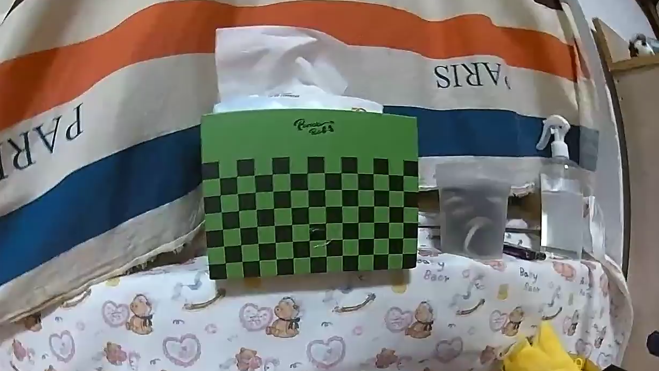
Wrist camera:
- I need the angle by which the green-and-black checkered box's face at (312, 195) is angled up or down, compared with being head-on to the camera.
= 0°
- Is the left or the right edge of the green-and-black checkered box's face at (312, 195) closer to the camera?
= Left
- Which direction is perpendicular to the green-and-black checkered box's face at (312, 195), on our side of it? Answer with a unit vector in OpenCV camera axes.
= x=0.22, y=-0.03, z=-0.98
